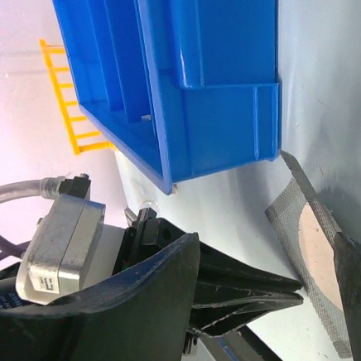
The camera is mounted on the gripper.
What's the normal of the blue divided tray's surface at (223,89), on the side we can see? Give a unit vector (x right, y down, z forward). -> x=0.44, y=0.36, z=-0.83
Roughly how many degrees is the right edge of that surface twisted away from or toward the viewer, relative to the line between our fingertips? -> 40 deg away
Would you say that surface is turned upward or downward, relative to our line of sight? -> down
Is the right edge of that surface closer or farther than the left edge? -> farther
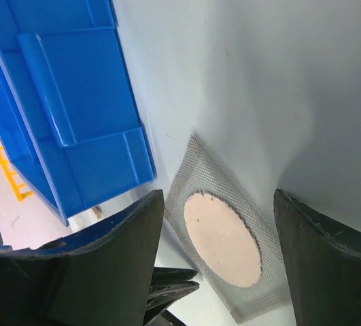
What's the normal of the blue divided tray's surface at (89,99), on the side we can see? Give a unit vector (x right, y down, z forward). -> x=0.65, y=0.13, z=-0.75
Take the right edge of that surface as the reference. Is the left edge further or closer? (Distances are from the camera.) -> closer
